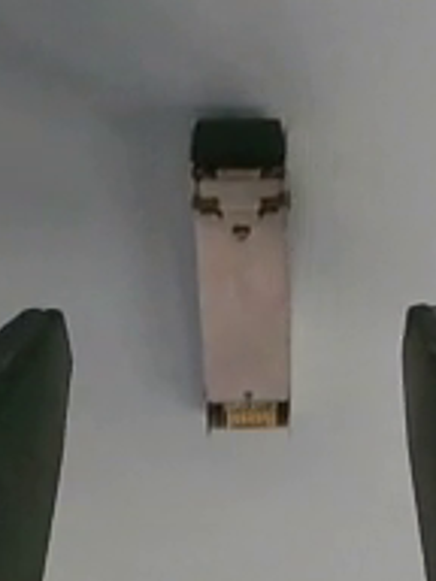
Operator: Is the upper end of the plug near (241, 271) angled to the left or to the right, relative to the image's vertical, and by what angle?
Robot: 3° left.
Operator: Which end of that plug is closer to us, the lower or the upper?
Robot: Upper.
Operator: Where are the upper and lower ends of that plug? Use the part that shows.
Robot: (233, 115) and (250, 429)
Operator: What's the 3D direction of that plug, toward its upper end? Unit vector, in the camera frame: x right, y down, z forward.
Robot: (-0.05, -0.77, -0.64)
